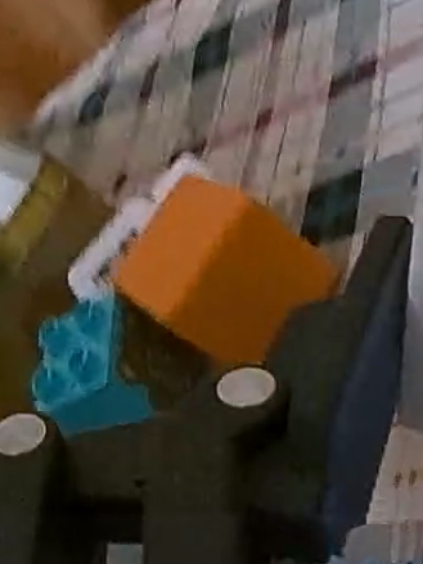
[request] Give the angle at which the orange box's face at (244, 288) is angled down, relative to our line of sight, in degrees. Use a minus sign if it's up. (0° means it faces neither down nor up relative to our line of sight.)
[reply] 16
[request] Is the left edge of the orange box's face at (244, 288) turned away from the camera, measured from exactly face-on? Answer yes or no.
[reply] No.
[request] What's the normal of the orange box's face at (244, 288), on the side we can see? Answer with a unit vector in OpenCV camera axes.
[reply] (0.45, 0.24, -0.86)
